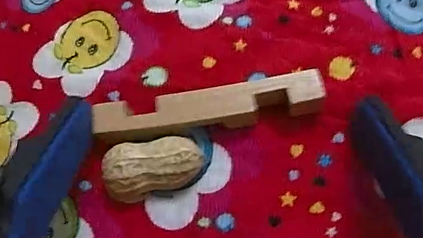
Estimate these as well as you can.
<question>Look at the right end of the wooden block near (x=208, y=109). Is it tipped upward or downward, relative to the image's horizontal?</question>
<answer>up</answer>
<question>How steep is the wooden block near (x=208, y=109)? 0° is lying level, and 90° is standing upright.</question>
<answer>1°</answer>
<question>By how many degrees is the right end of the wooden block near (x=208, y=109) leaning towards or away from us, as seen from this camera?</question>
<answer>towards by 2°</answer>
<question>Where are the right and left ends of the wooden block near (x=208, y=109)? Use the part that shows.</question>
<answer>(x=323, y=79) and (x=92, y=131)</answer>
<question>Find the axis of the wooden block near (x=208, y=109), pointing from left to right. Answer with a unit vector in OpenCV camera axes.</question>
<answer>(0.97, -0.22, -0.03)</answer>
